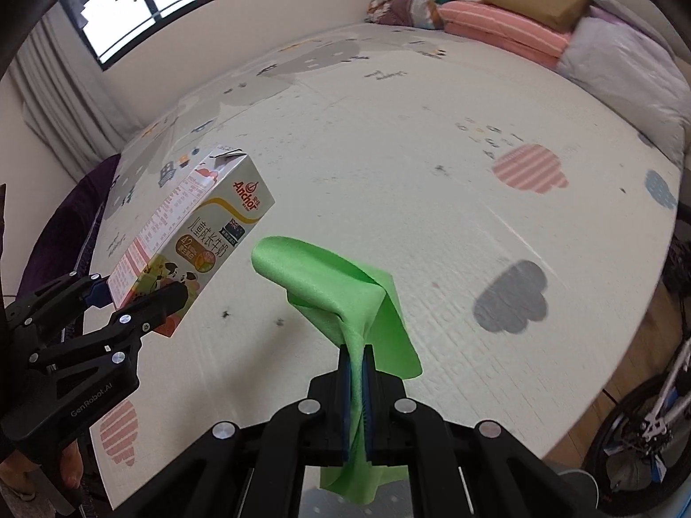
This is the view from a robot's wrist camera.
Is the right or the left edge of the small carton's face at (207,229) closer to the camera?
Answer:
left
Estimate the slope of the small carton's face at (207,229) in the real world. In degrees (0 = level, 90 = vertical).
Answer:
90 degrees
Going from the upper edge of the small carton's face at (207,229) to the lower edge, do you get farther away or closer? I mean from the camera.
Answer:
farther away
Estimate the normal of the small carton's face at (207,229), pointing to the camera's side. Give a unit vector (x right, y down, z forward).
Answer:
x=0.77, y=0.45, z=-0.46
